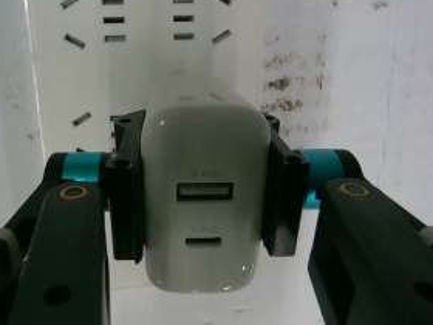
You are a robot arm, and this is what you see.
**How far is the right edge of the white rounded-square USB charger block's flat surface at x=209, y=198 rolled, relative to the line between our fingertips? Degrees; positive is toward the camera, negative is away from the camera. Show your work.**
Normal (right, down, forward): [0.21, 0.37, -0.90]
Line between the fingertips: [0.99, 0.00, 0.17]
Result: -3

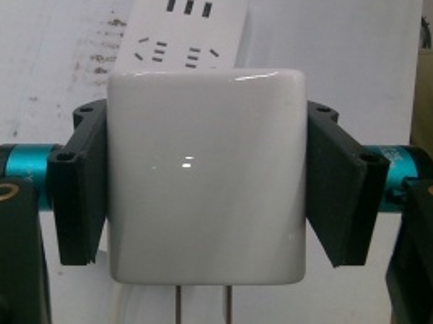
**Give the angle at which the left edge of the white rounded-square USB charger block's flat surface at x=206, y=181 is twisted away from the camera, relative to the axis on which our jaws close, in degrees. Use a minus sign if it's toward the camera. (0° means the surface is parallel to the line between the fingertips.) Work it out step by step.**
Normal (right, down, forward): [0.09, 0.14, -0.99]
Line between the fingertips: [0.99, -0.01, 0.13]
Result: 2

